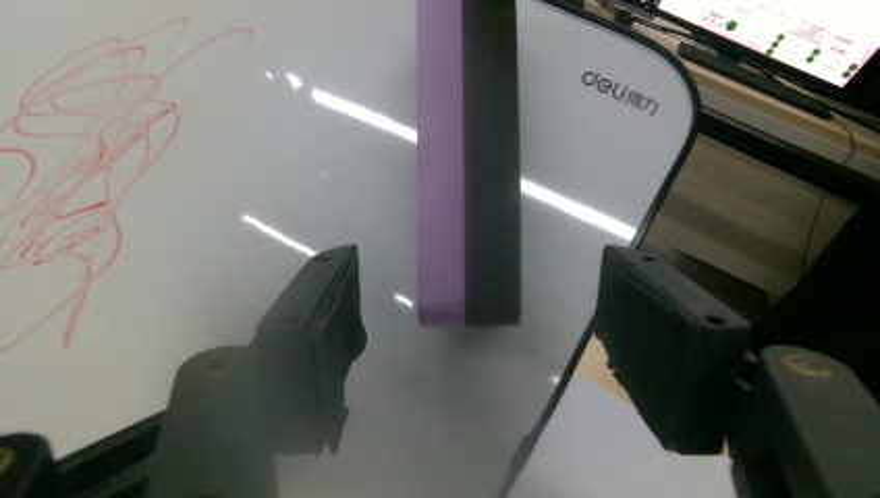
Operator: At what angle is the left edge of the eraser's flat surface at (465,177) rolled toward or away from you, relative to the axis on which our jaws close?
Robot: away from me by 3°
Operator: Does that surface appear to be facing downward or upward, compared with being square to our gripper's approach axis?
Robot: upward
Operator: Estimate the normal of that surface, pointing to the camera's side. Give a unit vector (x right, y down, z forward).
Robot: (-0.05, 0.01, -1.00)
